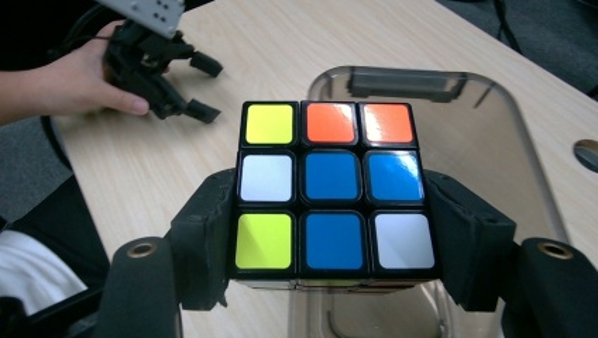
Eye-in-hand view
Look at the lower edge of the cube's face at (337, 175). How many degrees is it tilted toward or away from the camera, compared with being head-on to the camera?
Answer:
24 deg toward the camera
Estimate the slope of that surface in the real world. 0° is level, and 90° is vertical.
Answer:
5 deg
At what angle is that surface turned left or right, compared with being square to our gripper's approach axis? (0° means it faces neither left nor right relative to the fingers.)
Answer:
0 deg
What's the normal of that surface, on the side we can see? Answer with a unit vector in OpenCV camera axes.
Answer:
[0.02, -0.42, -0.91]
